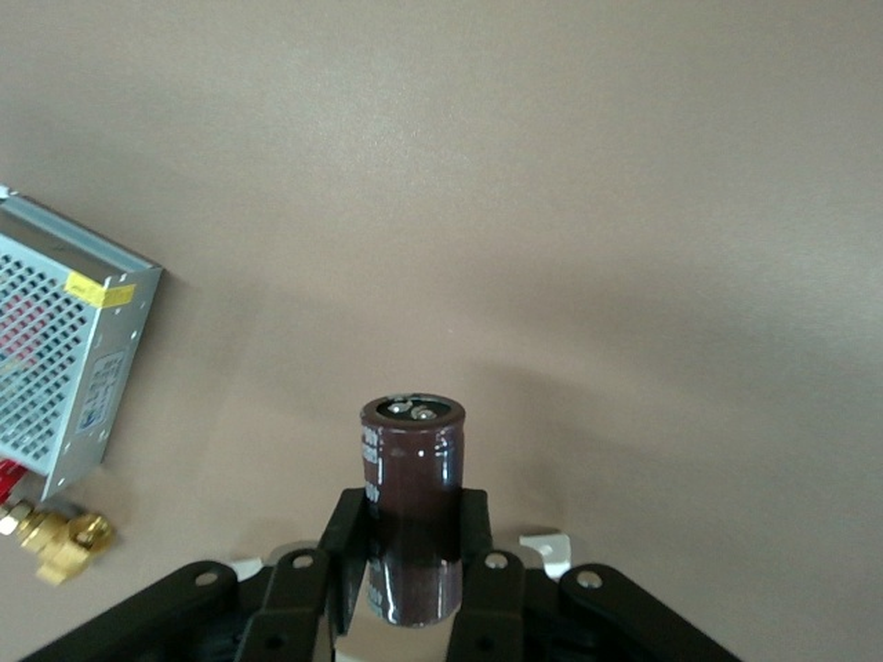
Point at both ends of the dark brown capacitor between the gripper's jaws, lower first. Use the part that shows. (420, 626) and (410, 393)
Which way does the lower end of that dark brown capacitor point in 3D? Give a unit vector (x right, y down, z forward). (0.03, 0.99, 0.11)
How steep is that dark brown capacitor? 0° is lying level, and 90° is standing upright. 6°
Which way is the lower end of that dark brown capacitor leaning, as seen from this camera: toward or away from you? away
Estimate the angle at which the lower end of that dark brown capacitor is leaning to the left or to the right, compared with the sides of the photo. 2° right
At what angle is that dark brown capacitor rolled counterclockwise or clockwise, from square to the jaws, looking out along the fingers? 1° CCW
